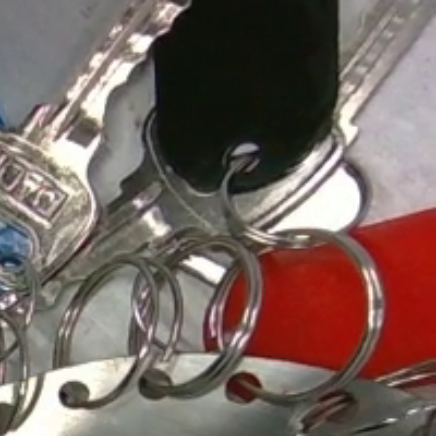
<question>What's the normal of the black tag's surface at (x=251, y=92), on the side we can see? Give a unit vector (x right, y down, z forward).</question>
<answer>x=-0.09, y=-0.05, z=-0.99</answer>
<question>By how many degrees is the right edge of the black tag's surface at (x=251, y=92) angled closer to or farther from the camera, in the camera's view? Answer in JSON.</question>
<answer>{"direction": "closer", "degrees": 4}</answer>
